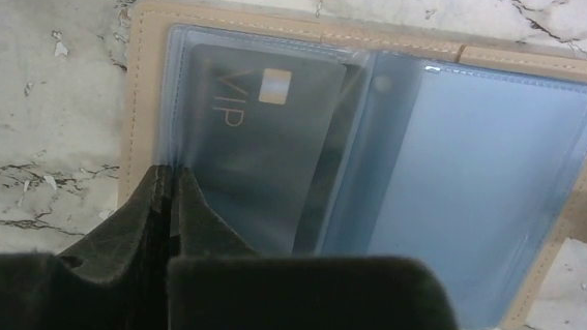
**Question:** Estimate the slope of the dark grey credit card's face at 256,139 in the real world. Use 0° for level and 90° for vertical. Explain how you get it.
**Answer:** Normal (right, down, forward): x=0.16, y=0.39, z=-0.91
Up: x=0.16, y=0.40, z=-0.90
Result: 1°

